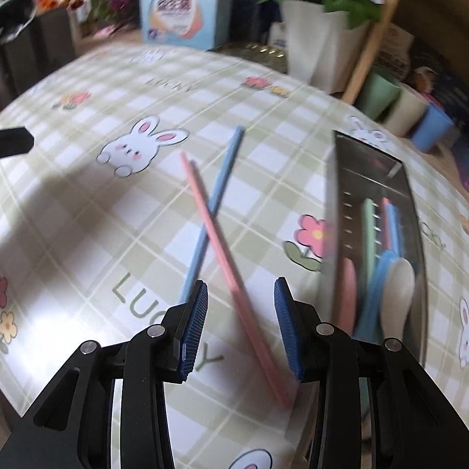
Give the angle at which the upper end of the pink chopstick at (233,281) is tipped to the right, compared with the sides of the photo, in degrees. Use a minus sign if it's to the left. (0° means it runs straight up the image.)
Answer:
-22
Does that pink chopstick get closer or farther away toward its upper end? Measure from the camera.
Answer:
farther away
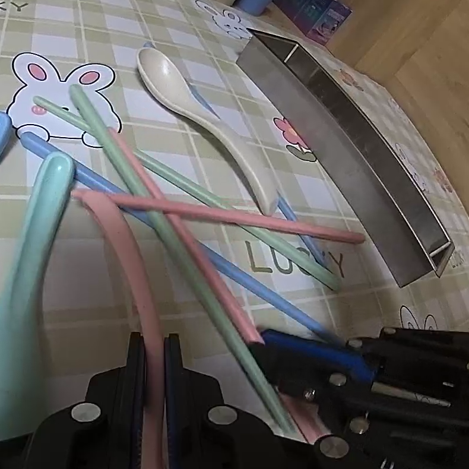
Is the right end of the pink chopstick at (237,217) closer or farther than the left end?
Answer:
farther
